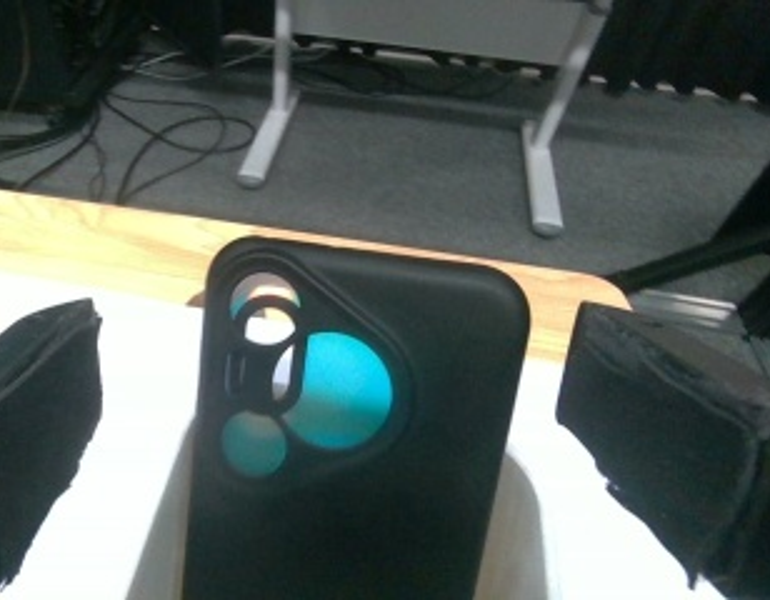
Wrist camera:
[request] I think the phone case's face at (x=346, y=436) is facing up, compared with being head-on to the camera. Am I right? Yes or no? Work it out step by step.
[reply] Normal (right, down, forward): [0.03, 0.15, -0.99]
Result: no
